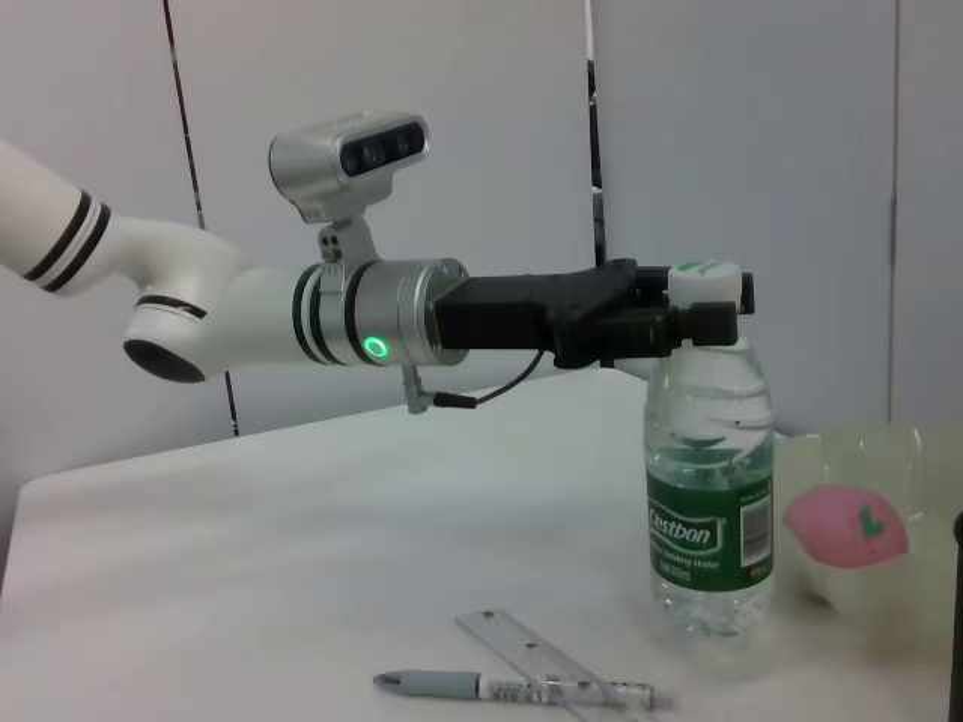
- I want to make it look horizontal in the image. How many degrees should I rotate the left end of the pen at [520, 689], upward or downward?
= Turn it down by 3°
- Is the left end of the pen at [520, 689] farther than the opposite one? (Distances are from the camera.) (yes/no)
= Yes
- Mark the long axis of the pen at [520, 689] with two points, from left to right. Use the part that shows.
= [373, 681] and [668, 698]
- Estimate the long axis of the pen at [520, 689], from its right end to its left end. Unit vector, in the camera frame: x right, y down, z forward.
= x=-0.98, y=0.02, z=0.21
